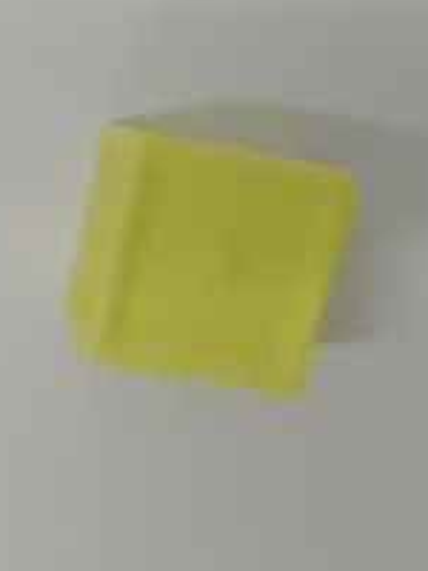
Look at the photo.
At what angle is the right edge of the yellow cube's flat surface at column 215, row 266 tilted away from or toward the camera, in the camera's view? away by 15 deg
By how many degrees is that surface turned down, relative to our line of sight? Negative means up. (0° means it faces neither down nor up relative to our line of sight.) 8
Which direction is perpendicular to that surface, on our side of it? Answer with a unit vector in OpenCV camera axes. x=0.26, y=0.14, z=-0.96
